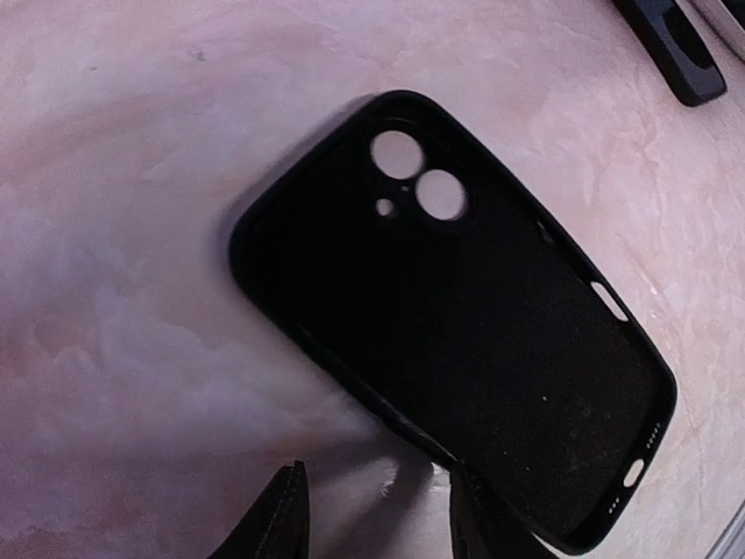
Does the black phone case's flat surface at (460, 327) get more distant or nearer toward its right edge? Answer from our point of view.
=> more distant
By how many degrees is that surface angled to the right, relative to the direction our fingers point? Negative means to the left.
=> 18
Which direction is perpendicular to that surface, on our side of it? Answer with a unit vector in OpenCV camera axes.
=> x=0.24, y=-0.16, z=-0.96
